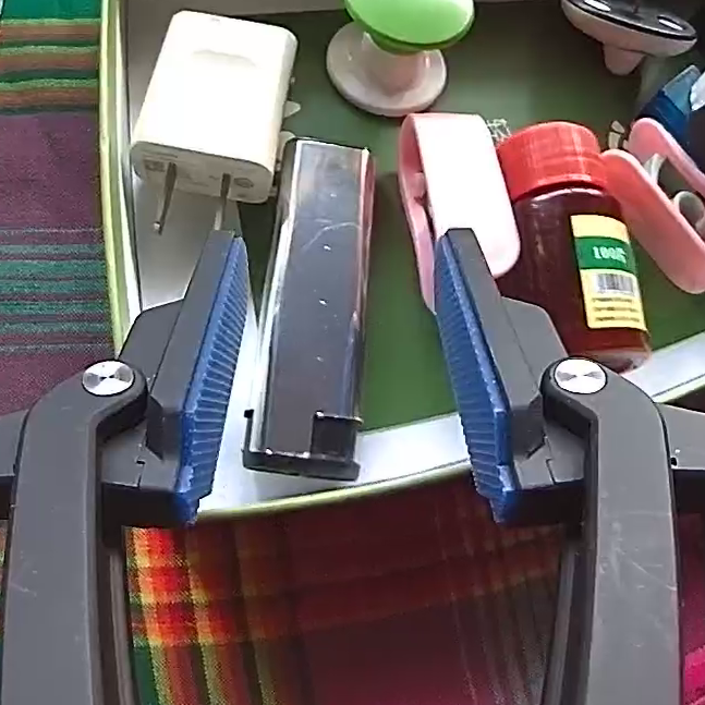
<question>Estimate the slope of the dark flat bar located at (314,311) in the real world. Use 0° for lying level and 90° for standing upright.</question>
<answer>2°</answer>
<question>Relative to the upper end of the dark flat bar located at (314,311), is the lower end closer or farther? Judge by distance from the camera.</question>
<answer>closer</answer>
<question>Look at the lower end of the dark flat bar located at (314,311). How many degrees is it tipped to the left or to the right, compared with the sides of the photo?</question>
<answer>6° to the left</answer>
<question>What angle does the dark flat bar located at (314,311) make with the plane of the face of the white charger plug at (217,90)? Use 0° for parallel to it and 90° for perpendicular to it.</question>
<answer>3°</answer>
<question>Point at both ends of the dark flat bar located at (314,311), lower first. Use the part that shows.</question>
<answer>(297,478) and (332,142)</answer>
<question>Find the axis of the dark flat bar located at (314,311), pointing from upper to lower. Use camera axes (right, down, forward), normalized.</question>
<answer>x=-0.07, y=0.95, z=-0.30</answer>
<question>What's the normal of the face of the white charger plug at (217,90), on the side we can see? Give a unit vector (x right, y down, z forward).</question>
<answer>x=0.17, y=-0.23, z=-0.96</answer>
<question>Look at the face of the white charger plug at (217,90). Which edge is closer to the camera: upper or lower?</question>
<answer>the lower edge</answer>
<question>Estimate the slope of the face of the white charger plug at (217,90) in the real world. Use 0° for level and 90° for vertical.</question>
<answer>1°</answer>
